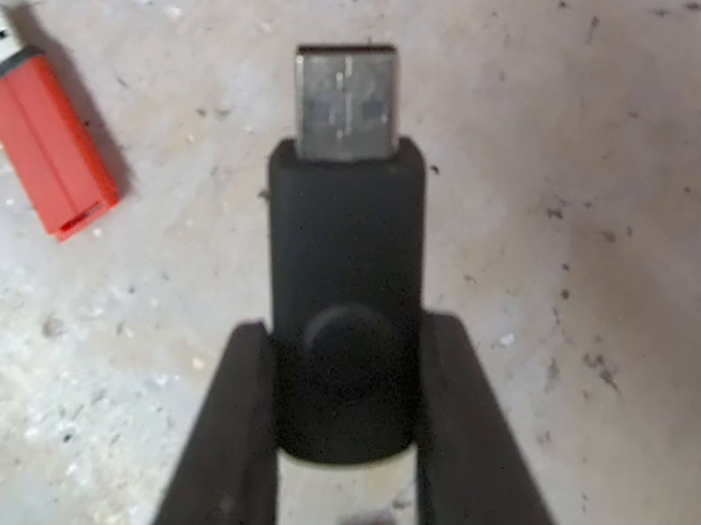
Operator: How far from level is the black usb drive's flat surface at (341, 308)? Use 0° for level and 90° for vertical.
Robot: 19°
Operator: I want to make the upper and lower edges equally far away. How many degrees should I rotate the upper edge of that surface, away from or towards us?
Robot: turn it away from us by 34°
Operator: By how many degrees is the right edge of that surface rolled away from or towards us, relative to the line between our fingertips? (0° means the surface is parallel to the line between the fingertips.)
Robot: away by 2°
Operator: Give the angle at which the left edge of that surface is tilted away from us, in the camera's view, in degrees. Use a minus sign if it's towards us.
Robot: -3
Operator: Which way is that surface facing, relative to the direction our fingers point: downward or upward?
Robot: up
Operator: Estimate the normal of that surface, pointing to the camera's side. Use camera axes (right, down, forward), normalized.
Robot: [0.05, 0.51, -0.86]
